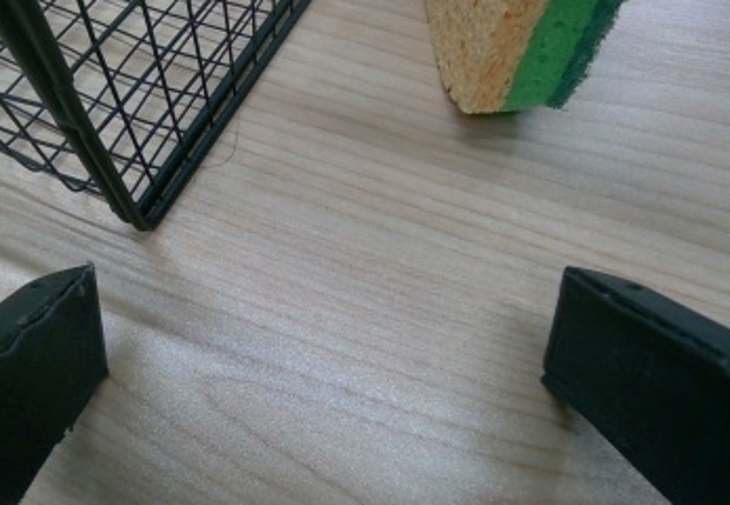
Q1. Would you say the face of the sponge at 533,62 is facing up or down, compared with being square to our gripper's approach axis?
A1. down

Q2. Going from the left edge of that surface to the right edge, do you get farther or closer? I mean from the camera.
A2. farther

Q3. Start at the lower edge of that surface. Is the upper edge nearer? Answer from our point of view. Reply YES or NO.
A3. YES

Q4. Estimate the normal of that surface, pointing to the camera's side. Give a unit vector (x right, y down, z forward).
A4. x=0.07, y=0.77, z=-0.64

